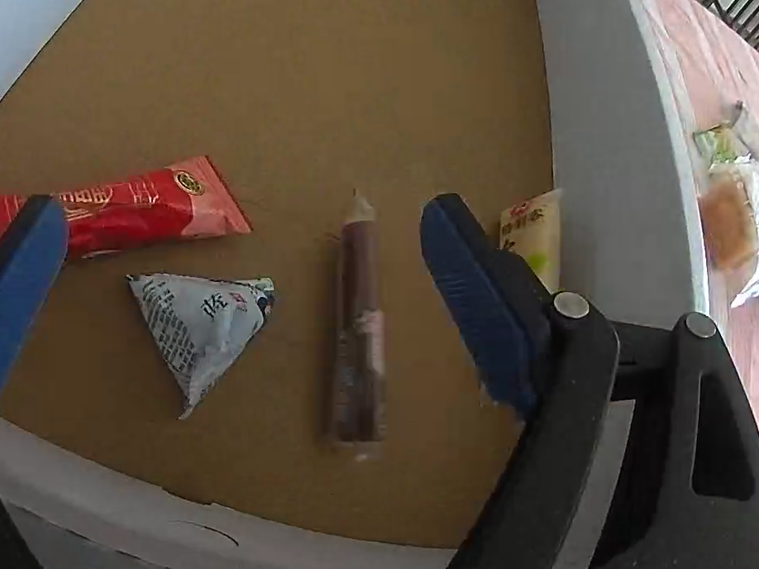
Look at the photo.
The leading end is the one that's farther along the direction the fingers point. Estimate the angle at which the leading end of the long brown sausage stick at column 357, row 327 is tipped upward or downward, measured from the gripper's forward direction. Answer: 36° up.
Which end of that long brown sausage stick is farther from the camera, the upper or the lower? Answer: Upper.
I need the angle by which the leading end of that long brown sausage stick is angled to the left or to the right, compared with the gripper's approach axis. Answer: 5° right.
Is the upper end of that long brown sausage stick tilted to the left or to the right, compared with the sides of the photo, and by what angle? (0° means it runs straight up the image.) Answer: 0°.
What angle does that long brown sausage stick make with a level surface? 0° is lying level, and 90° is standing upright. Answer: 2°.
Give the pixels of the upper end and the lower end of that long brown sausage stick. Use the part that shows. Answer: column 355, row 193 and column 354, row 457
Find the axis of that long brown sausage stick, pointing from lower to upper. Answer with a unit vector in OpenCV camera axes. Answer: (-0.05, -0.97, 0.23)
